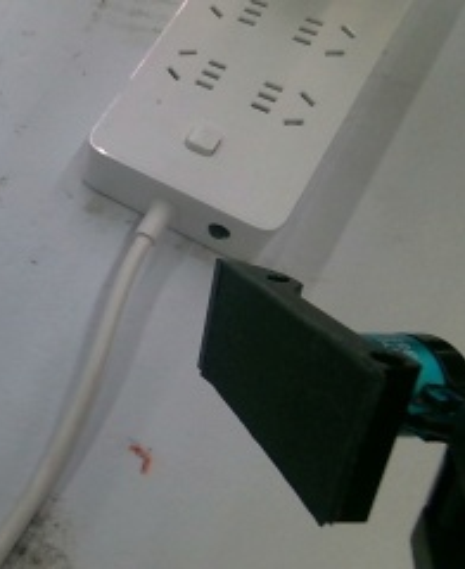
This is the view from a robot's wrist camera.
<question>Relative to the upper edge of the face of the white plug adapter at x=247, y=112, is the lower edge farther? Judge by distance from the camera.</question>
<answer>Nope.</answer>
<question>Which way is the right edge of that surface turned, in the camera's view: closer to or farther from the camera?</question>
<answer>Farther from the camera.</answer>
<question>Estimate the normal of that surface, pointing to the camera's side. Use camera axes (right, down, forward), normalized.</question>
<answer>(0.31, -0.37, -0.88)</answer>
